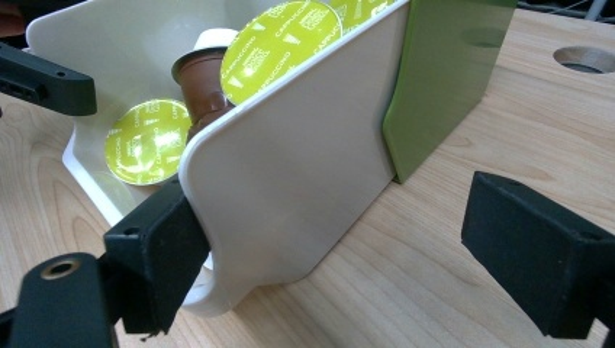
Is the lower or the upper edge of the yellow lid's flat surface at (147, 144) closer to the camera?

the lower edge

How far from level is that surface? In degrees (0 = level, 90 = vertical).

22°

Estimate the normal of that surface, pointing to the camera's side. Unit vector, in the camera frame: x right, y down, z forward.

[0.00, -0.37, -0.93]

